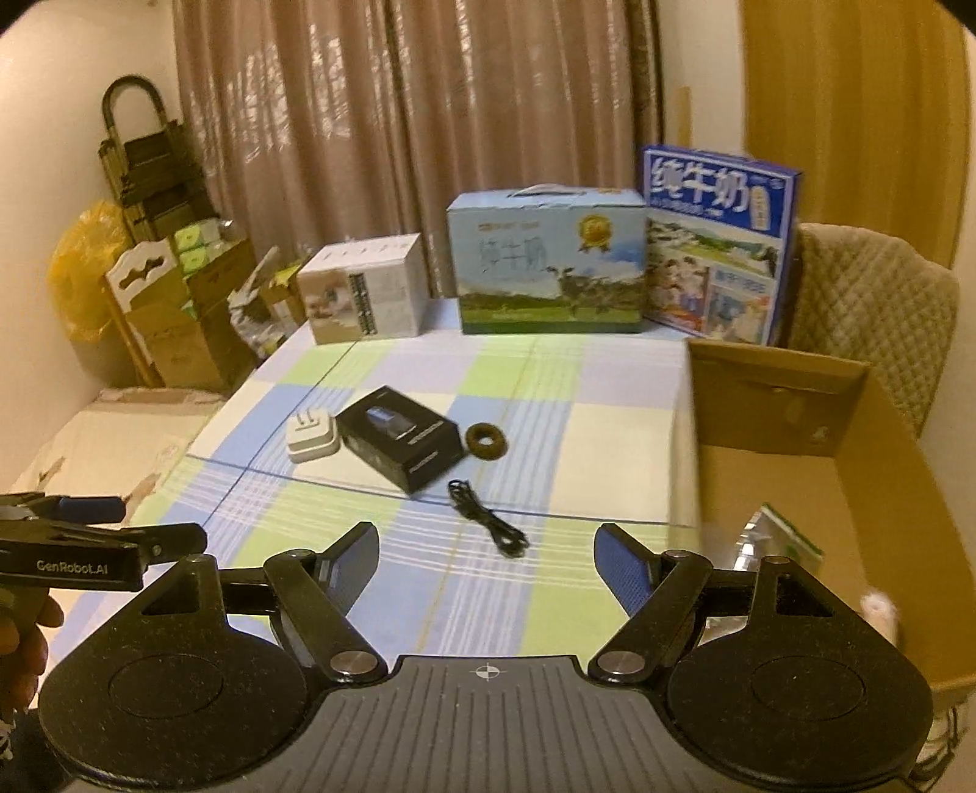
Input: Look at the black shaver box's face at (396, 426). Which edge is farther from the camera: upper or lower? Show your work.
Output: Normal (right, down, forward): x=-0.10, y=-0.80, z=-0.60
Result: the upper edge
